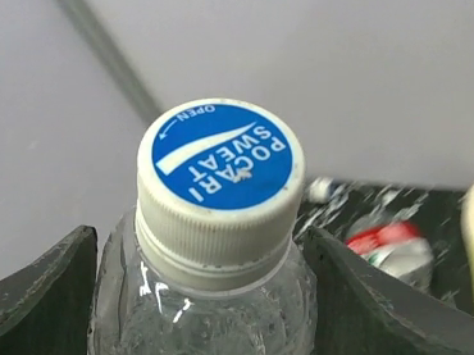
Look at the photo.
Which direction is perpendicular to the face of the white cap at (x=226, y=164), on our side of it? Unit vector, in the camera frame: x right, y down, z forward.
(0.05, -0.68, -0.74)

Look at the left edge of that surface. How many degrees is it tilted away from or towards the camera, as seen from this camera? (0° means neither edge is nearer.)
towards the camera by 3°

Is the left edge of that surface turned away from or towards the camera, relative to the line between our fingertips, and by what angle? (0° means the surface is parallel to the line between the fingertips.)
towards the camera by 1°

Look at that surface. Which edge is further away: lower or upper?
the upper edge

